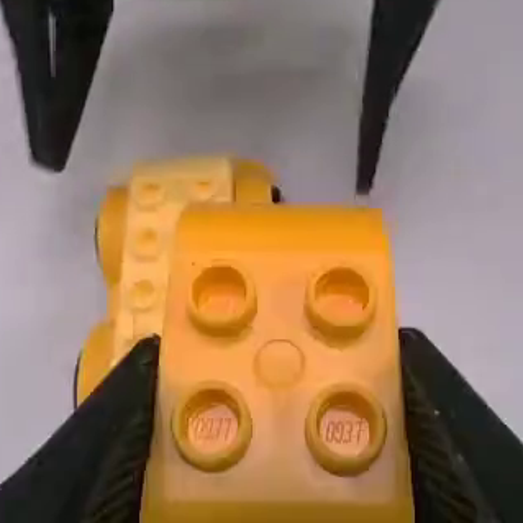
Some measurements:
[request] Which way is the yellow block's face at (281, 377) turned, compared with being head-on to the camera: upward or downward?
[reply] Upward.
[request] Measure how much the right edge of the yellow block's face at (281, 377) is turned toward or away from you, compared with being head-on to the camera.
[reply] 2 degrees toward me.
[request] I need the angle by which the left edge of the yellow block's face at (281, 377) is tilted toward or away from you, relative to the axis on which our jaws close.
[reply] 2 degrees away from me.
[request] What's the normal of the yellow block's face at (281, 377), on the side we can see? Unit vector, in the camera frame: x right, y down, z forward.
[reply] [-0.06, -0.44, -0.90]
